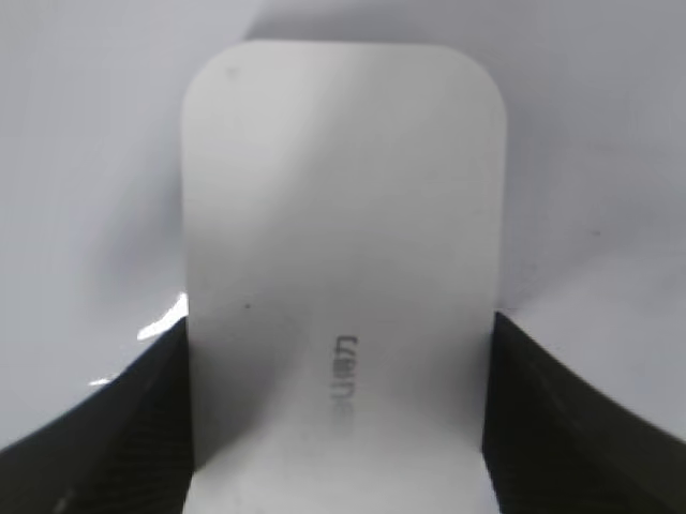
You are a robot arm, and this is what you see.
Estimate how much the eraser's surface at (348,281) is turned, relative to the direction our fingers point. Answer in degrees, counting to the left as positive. -1
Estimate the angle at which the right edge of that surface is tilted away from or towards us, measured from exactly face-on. 3° away
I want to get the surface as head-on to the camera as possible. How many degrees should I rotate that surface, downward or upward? turn it 14° up
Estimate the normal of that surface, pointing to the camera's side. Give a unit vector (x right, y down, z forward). [0.03, 0.20, -0.98]
